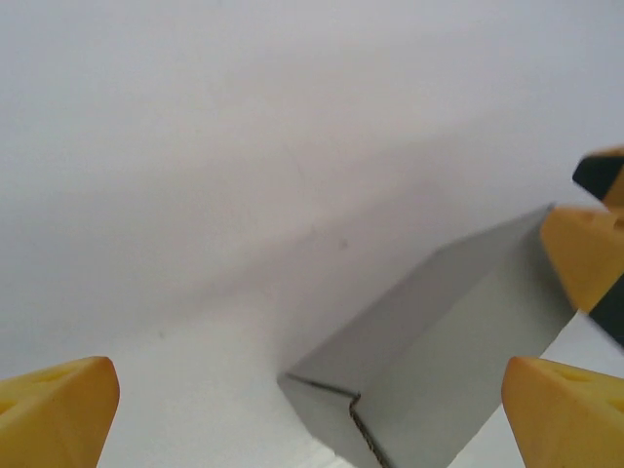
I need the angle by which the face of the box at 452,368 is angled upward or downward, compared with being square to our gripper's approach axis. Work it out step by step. Normal (right, down, forward): (0.29, -0.27, -0.92)
Fingers: (0.01, -0.44, 0.90)
Result: 43 degrees up
